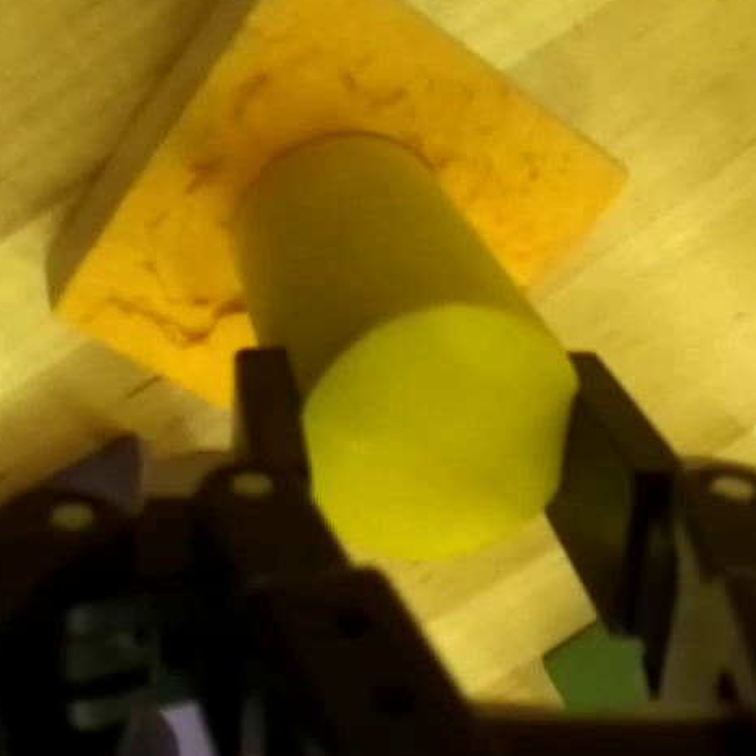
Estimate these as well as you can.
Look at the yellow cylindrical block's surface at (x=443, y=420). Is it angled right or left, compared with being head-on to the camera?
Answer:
Right.
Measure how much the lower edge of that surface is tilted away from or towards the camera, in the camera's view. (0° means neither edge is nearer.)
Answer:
Away by 24 degrees.
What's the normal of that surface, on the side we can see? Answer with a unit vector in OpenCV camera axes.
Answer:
(0.24, 0.36, -0.90)
